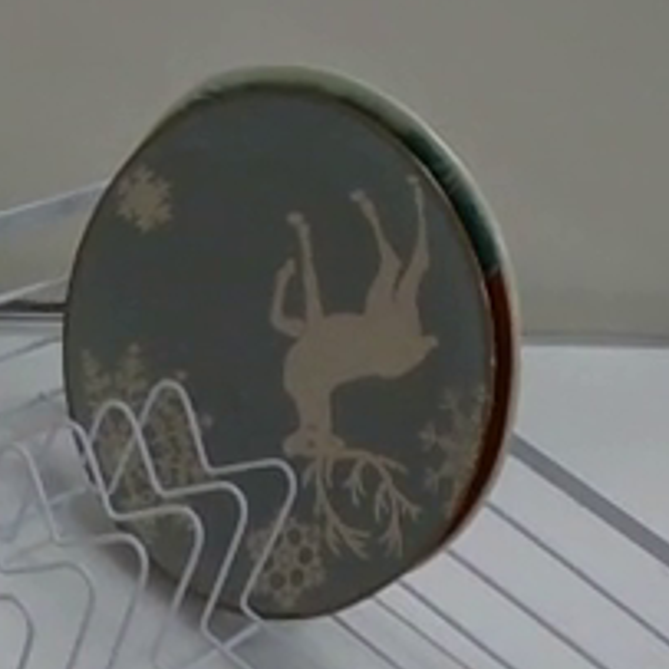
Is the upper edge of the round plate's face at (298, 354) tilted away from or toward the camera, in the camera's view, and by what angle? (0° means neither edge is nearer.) 5 degrees toward.
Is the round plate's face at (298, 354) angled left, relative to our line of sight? Yes.
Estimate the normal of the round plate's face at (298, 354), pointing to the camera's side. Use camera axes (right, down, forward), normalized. (-0.50, 0.06, -0.86)
